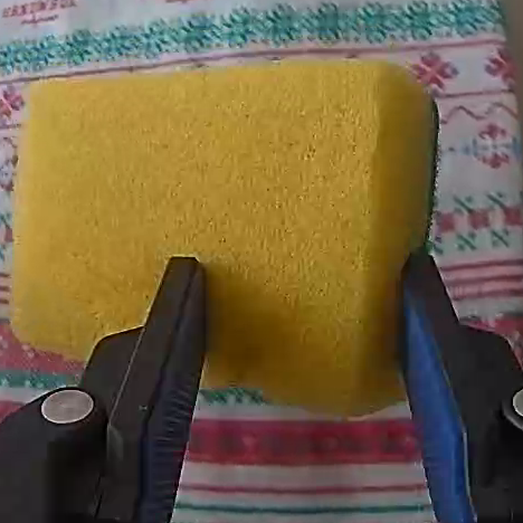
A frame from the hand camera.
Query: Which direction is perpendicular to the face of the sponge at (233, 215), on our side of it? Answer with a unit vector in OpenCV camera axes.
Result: [-0.44, 0.01, -0.90]
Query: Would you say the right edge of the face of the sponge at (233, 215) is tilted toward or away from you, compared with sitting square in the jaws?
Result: Toward me.
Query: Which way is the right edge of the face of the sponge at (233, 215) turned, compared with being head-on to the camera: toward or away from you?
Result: Toward me.
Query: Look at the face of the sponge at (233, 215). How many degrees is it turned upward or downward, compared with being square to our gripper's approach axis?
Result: 28 degrees upward.
